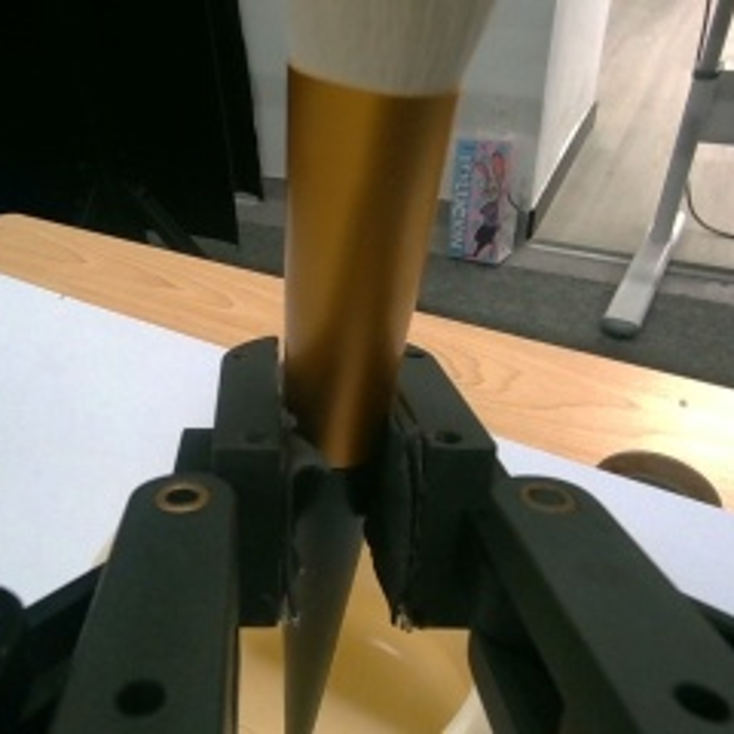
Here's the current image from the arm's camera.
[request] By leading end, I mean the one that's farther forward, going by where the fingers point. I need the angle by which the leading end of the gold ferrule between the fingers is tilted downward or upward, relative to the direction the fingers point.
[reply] downward by 66 deg
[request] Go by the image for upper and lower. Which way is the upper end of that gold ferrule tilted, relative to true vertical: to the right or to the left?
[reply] to the right
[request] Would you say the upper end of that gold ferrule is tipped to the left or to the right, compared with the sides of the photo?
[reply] to the right
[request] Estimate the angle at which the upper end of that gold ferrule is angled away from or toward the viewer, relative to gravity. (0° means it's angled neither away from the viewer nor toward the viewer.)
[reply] toward the viewer by 2 deg
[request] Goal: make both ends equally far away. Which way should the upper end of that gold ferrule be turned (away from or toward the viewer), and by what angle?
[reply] turn it away from the viewer by 37 deg
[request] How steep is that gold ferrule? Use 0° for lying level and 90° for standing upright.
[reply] 79 deg
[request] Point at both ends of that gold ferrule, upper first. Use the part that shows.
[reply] (390, 81) and (322, 464)
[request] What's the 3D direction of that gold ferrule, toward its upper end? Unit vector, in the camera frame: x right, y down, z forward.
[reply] x=0.16, y=-0.74, z=-0.65
